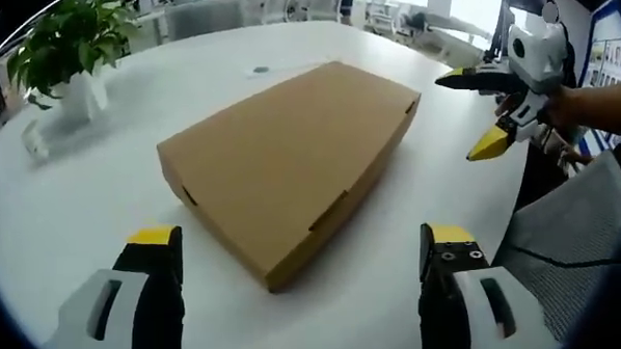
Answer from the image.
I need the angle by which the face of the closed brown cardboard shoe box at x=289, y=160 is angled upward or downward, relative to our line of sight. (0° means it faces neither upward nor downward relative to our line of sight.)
up by 43 degrees
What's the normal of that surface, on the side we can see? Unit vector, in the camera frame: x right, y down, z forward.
x=0.08, y=-0.64, z=-0.76
